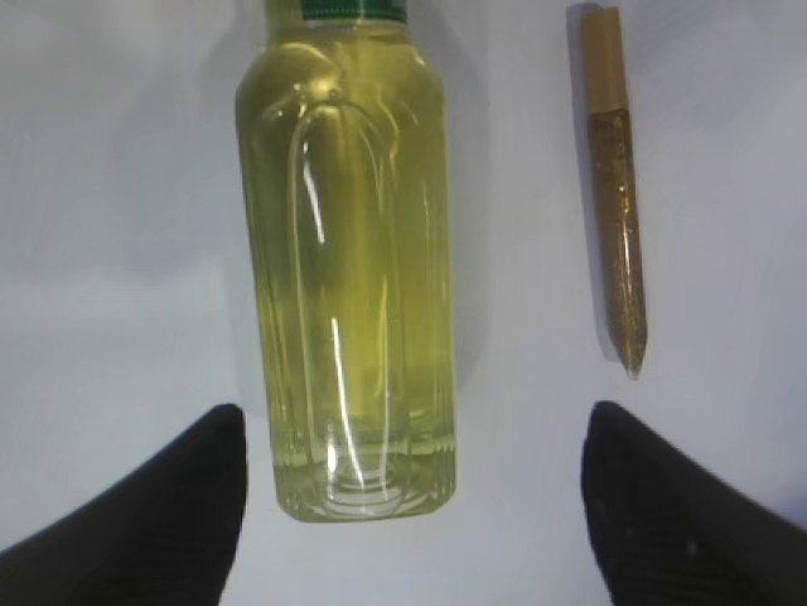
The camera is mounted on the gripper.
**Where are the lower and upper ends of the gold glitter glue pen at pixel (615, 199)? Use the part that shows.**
(633, 378) and (597, 11)

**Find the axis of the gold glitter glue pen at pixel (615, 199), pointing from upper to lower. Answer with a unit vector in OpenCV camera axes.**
(0.19, 0.93, 0.30)

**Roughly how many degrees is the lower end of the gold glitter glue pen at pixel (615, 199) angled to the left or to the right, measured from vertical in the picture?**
6 deg to the right

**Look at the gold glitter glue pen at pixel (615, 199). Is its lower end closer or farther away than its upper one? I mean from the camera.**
Farther away

